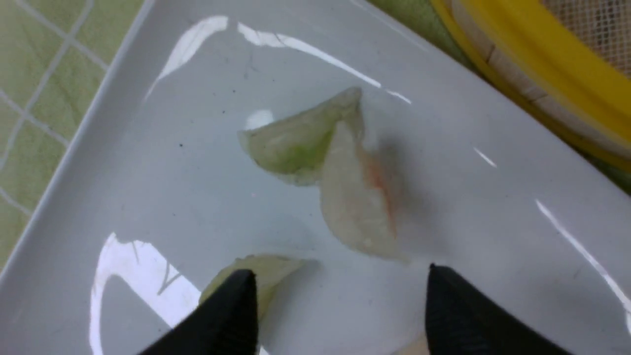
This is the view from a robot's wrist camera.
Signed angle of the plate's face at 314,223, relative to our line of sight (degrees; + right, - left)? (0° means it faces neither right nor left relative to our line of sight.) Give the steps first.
Normal (right, down, forward): (-0.29, 0.14, -0.95)
Result: -17
